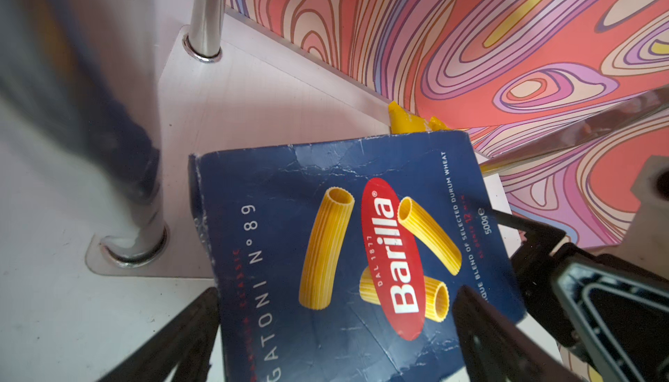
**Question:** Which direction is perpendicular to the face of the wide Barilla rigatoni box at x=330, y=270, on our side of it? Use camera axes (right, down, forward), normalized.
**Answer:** x=0.42, y=-0.27, z=-0.87

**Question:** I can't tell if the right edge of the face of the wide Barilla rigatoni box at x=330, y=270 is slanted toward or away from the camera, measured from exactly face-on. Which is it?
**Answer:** Away from the camera.

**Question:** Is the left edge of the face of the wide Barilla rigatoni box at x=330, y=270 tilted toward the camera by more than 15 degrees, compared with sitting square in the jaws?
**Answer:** Yes.

